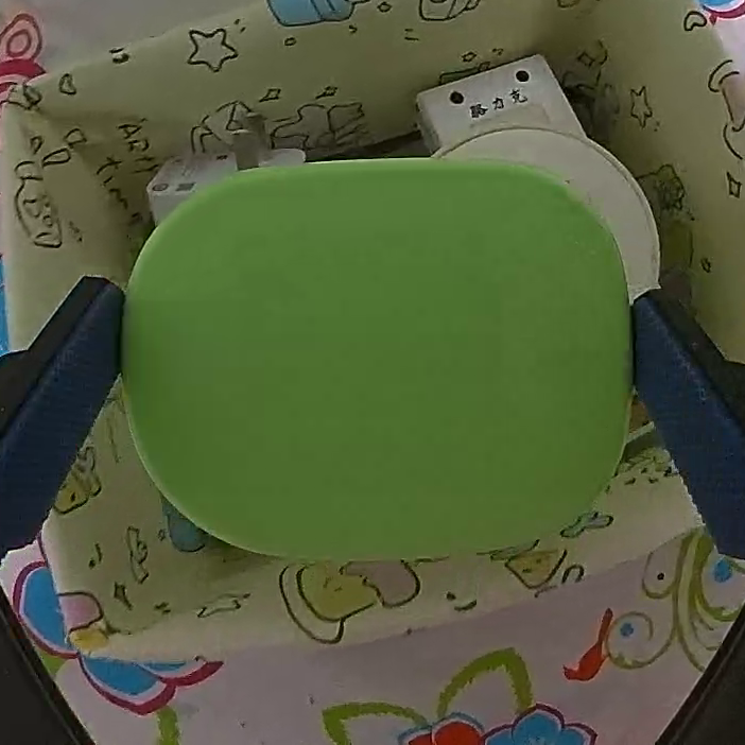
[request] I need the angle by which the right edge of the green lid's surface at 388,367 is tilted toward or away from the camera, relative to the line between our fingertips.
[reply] 1° toward
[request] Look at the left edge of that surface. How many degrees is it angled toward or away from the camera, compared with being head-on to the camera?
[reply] 1° toward
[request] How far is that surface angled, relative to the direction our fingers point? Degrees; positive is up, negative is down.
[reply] 31
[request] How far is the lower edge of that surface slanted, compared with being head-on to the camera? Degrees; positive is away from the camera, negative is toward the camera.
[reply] 7
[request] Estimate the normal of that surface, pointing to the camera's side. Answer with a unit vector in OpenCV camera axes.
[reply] x=-0.01, y=0.13, z=-0.99
